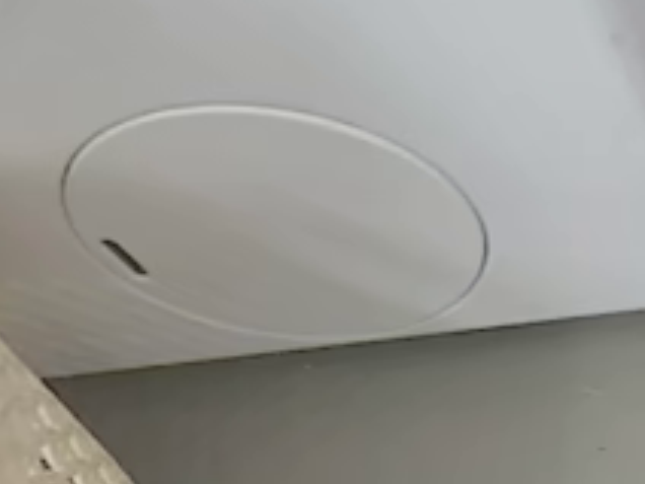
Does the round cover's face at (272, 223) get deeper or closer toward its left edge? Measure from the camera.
deeper
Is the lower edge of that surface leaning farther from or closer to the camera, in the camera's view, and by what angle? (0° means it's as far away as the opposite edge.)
59° farther
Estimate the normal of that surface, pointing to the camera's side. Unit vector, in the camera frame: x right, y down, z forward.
(-0.13, 0.86, -0.50)
